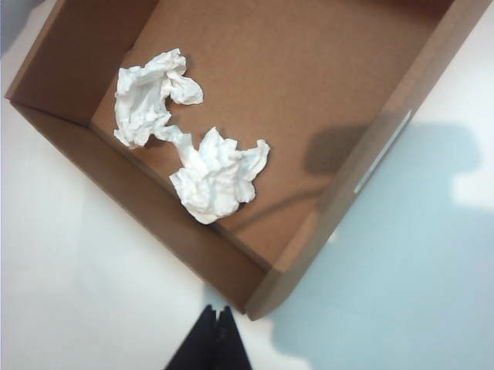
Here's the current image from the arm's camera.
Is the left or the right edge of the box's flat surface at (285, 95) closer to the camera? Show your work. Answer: Normal (right, down, forward): [-0.38, -0.12, -0.92]
Result: right
